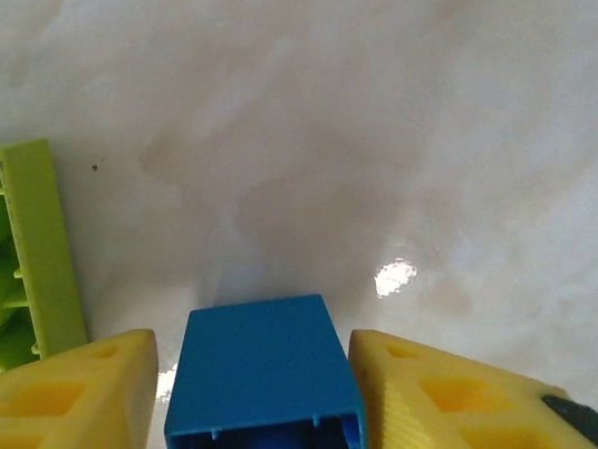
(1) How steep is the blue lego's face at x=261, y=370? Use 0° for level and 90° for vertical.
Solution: 89 degrees
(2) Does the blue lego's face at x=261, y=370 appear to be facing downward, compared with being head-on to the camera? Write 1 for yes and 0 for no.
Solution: 0
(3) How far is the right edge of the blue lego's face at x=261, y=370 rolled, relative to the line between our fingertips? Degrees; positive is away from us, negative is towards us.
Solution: -7
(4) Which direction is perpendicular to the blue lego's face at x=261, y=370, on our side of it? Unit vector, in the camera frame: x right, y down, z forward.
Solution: x=-0.10, y=-0.95, z=-0.29
